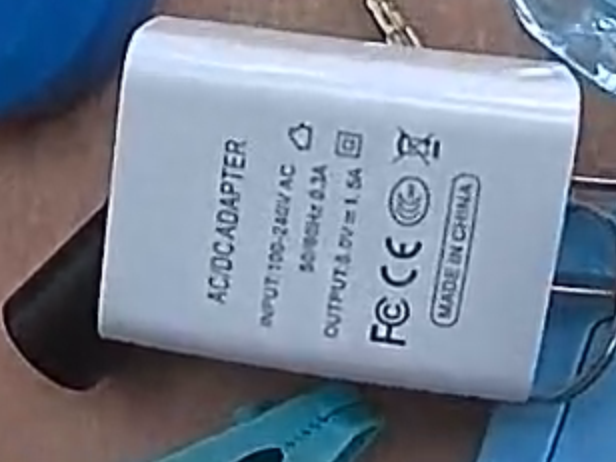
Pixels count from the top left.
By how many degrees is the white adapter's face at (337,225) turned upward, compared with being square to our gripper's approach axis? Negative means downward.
17
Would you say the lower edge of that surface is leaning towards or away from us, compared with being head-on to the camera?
away
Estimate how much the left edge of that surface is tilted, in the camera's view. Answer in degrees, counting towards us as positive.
-4
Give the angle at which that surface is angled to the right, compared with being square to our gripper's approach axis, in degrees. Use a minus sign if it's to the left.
-6
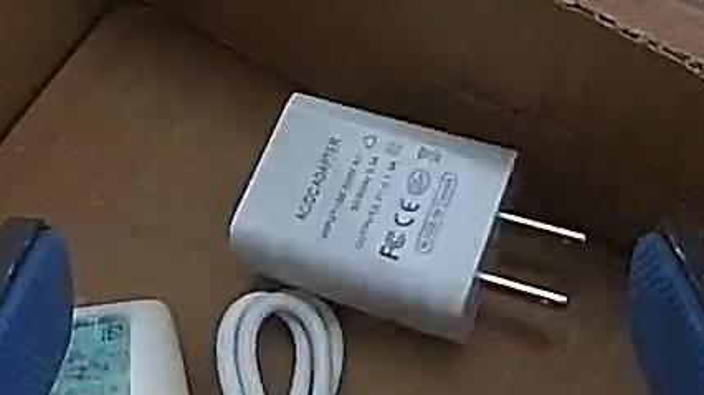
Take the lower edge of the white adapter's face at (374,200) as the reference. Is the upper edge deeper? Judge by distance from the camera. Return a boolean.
true
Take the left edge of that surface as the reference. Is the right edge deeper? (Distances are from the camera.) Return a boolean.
false
